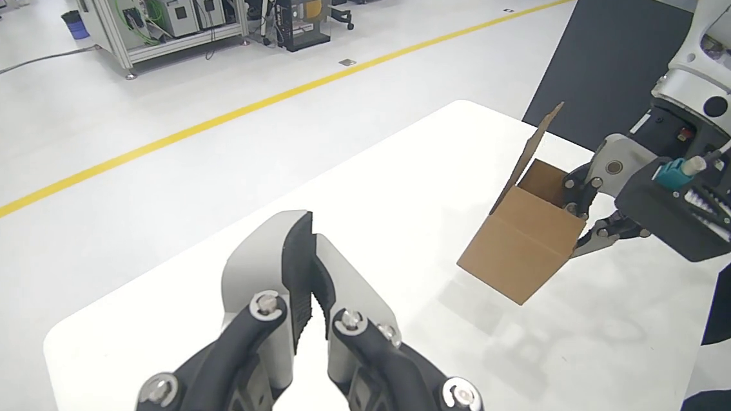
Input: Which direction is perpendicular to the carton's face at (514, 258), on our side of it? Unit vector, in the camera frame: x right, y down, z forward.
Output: [-0.60, 0.45, -0.66]
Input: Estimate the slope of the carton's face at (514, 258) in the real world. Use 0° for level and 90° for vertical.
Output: 87°
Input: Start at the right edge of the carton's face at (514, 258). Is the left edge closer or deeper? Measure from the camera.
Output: Deeper
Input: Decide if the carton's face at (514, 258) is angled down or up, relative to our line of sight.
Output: Down
